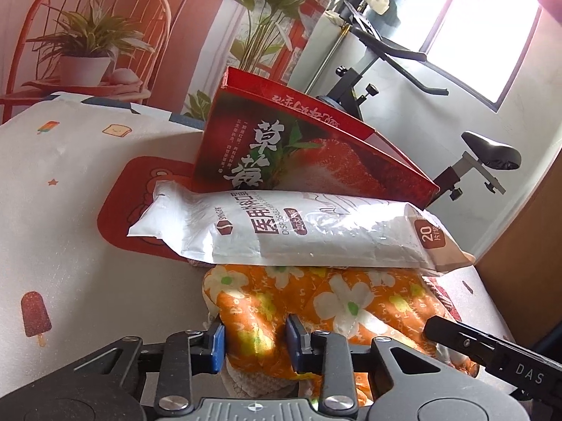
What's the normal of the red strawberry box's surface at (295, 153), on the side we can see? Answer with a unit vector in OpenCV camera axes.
x=0.13, y=0.55, z=-0.82

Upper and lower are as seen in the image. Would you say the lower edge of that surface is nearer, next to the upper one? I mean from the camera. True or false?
false

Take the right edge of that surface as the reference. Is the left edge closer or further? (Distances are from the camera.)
closer

